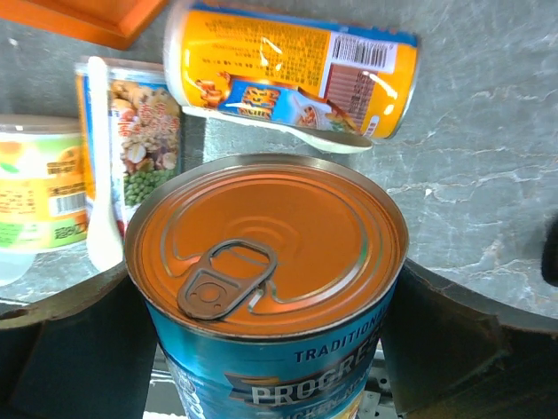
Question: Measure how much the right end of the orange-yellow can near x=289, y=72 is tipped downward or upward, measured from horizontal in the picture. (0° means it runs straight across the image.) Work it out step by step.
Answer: Ends: right x=411, y=95; left x=164, y=50
Result: 10° downward.

